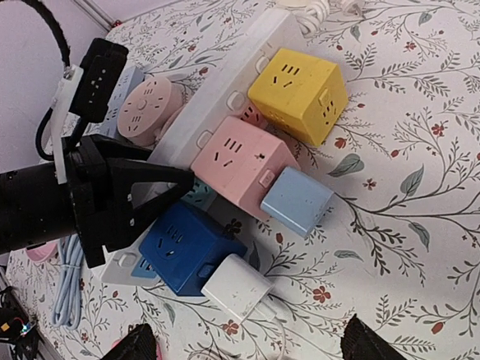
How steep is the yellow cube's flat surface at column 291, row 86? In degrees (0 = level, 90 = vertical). 3 degrees
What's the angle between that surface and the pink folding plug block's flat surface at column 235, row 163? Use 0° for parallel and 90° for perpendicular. 4 degrees
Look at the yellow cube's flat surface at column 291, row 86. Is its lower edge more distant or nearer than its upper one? nearer
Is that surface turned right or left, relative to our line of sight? left
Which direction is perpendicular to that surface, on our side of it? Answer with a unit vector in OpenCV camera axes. x=-0.43, y=-0.32, z=-0.85
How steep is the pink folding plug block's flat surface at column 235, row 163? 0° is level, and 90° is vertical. 1 degree
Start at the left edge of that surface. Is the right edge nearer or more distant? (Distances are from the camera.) nearer
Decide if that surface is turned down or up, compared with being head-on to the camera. up
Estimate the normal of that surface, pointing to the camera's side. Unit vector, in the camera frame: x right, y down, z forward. x=-0.43, y=-0.38, z=-0.82
